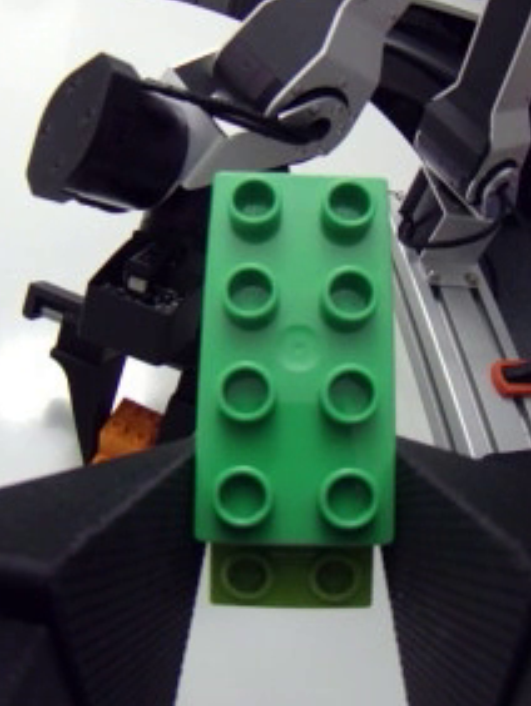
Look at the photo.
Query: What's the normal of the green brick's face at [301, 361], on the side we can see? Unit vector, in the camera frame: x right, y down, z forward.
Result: x=-0.05, y=-0.22, z=-0.97
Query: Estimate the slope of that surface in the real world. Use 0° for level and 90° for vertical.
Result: 27 degrees
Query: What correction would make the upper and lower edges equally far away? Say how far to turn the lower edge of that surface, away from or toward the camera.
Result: turn it 12 degrees away from the camera
